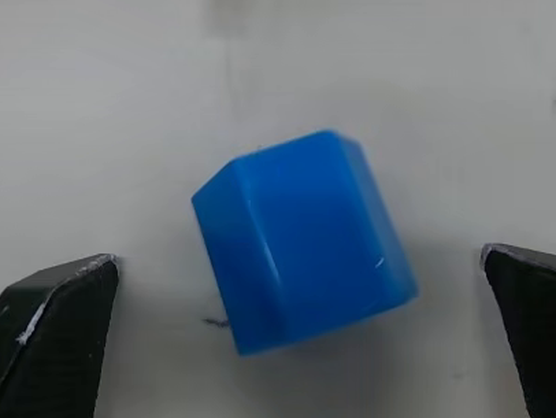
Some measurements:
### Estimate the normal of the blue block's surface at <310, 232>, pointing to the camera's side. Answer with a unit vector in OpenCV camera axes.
[-0.02, -0.28, -0.96]

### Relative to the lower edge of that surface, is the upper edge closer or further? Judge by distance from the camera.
further

